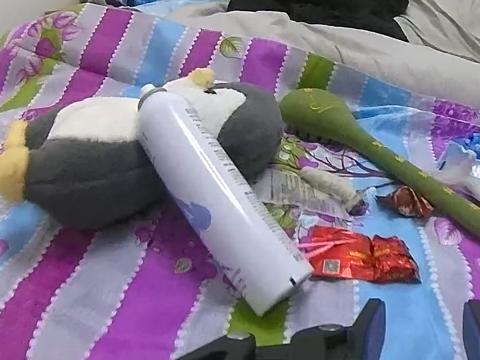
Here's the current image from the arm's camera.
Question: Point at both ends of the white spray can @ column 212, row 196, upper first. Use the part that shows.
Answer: column 148, row 90 and column 286, row 297

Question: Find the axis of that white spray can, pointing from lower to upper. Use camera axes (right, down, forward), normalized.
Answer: [-0.56, -0.75, 0.35]

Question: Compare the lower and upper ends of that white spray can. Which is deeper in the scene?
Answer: upper

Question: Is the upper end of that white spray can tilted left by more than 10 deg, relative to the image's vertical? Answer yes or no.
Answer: yes

